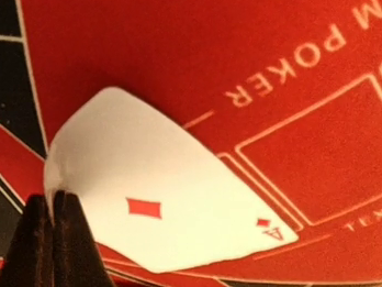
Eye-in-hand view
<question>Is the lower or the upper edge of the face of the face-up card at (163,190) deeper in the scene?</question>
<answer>The lower edge.</answer>
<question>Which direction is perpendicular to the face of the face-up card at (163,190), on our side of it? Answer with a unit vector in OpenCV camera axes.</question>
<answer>[-0.07, 0.74, -0.66]</answer>
